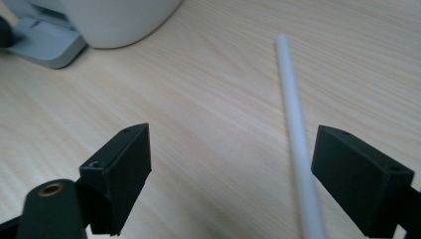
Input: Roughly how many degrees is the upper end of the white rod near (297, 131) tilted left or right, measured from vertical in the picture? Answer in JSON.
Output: {"direction": "left", "degrees": 10}
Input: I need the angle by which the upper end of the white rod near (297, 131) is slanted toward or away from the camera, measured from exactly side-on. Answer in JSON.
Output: {"direction": "away", "degrees": 30}
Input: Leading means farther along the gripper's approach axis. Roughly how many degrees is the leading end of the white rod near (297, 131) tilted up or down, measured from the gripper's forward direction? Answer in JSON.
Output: {"direction": "up", "degrees": 43}
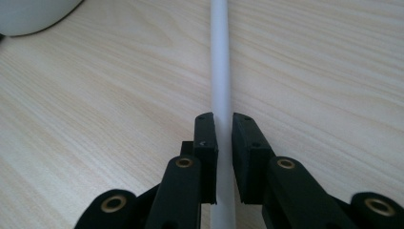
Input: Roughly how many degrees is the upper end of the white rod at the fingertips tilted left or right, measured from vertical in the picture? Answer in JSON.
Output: {"direction": "left", "degrees": 3}
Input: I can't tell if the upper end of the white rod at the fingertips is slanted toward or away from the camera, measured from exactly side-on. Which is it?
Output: Away
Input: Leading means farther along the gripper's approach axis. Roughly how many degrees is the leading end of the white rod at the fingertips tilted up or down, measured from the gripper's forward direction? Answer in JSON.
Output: {"direction": "up", "degrees": 51}
